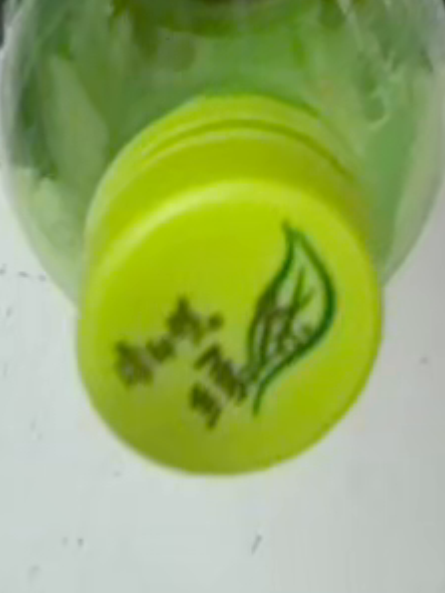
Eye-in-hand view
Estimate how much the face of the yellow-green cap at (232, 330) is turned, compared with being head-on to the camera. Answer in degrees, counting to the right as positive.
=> 1
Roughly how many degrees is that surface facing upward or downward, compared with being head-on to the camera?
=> 31° down
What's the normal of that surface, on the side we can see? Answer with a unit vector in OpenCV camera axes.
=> x=0.01, y=0.50, z=-0.87
